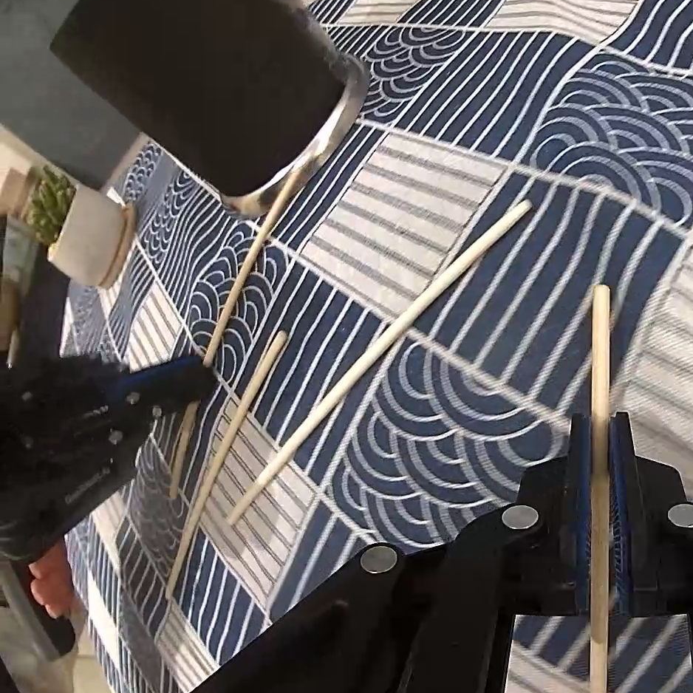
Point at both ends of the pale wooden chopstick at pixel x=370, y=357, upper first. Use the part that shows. x=528, y=202 and x=231, y=523
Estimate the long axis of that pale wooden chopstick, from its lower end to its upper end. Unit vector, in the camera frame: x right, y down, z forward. [0.65, -0.68, -0.33]
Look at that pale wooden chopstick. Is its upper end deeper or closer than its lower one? closer
